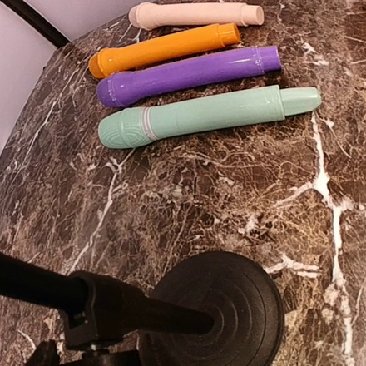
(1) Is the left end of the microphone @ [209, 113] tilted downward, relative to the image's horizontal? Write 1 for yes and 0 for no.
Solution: 1
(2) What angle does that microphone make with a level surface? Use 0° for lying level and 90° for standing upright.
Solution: 4°
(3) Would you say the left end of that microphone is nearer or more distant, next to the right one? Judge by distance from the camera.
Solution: more distant
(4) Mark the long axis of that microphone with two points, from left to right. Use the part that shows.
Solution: [98, 135] and [320, 98]
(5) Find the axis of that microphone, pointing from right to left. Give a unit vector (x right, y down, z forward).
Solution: x=-0.93, y=0.07, z=0.37
